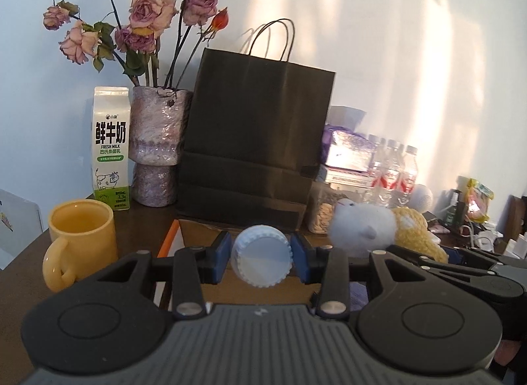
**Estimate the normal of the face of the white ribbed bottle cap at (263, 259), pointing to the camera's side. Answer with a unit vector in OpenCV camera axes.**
x=0.10, y=0.07, z=-0.99

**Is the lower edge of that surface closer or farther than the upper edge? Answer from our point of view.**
farther

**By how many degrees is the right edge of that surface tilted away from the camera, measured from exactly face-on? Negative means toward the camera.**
6

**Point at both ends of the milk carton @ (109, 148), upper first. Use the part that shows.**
(113, 86) and (112, 210)

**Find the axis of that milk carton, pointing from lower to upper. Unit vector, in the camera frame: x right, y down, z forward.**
x=0.15, y=-0.93, z=-0.33

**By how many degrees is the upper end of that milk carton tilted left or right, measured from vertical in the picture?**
right by 1 deg

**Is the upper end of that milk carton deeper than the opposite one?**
no

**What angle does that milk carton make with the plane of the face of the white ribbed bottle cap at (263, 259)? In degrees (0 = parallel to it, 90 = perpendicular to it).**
16 deg

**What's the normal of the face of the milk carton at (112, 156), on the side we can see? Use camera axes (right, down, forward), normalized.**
x=0.65, y=0.36, z=-0.67

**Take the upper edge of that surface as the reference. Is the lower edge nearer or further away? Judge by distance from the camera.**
further away

